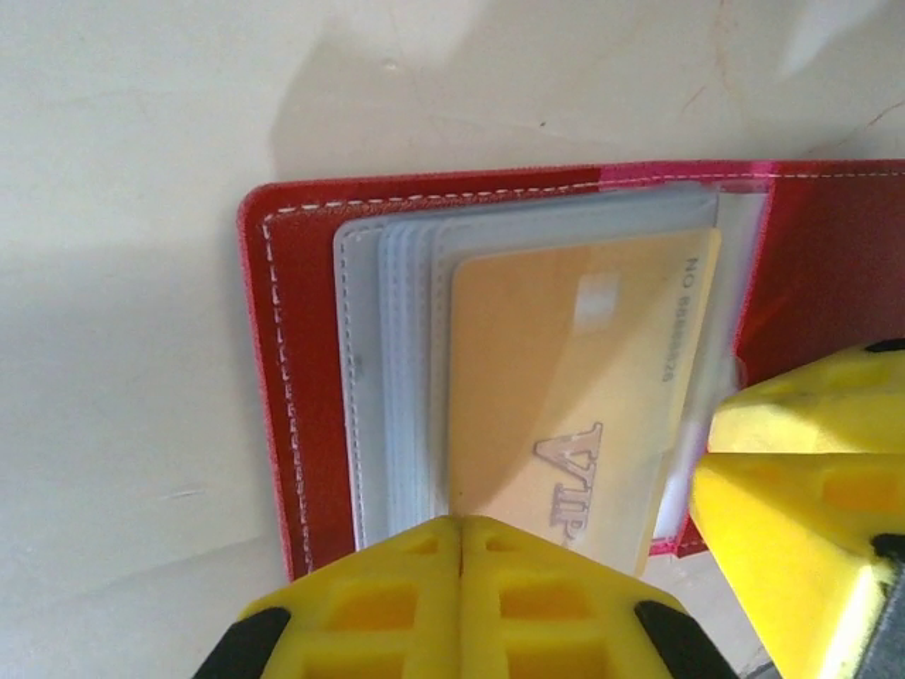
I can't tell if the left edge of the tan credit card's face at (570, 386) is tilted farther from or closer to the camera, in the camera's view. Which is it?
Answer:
closer
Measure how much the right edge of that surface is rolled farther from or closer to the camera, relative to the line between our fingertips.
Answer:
25° farther
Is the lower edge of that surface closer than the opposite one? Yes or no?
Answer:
no
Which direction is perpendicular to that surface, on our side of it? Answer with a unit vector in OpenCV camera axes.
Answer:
(0.42, 0.37, -0.83)
